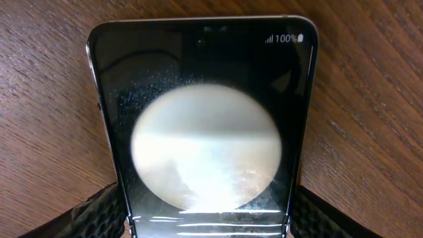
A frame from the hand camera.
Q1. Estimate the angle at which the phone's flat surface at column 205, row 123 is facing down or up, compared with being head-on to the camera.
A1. down by 22 deg

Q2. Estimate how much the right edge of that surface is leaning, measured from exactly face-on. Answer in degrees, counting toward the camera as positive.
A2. 3

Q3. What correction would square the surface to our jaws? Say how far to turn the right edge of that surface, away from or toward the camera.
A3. turn it away from the camera by 1 deg

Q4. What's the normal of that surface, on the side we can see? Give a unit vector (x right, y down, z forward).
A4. (-0.02, 0.36, -0.93)

